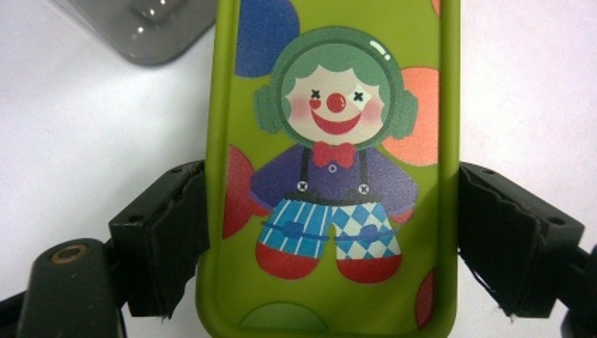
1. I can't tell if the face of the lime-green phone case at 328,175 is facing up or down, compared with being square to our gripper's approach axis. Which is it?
up
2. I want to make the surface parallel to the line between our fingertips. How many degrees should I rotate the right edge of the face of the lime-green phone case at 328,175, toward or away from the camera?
turn it away from the camera by 2°
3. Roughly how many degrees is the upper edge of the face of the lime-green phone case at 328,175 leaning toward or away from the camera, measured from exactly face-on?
away by 2°
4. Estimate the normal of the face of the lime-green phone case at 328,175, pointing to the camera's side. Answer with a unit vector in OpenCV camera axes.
[-0.03, -0.06, -1.00]
